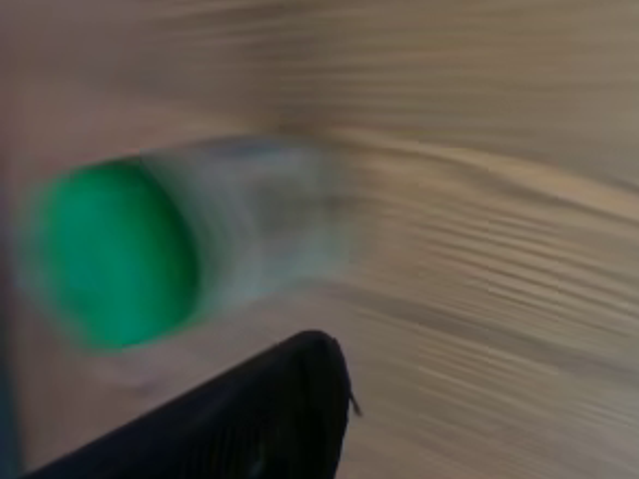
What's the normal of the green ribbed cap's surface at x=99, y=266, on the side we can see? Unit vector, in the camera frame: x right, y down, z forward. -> (-0.73, 0.26, -0.63)
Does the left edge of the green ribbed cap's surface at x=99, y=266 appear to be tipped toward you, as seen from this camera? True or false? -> false
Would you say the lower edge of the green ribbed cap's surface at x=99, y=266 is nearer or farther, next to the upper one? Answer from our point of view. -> farther
